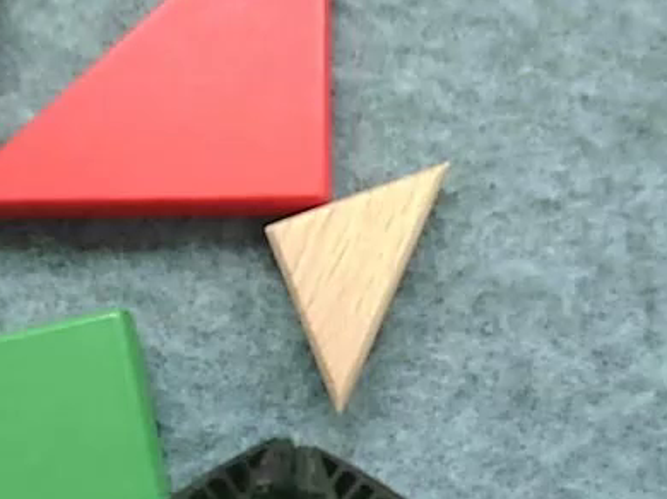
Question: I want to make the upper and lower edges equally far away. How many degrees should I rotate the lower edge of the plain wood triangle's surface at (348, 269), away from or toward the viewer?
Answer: Turn it 12° away from the viewer

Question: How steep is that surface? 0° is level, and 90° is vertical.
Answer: 0°

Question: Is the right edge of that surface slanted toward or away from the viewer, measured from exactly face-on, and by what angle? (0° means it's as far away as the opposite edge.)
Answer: 0°

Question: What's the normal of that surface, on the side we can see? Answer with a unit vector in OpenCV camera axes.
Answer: x=-0.02, y=-0.24, z=-0.97

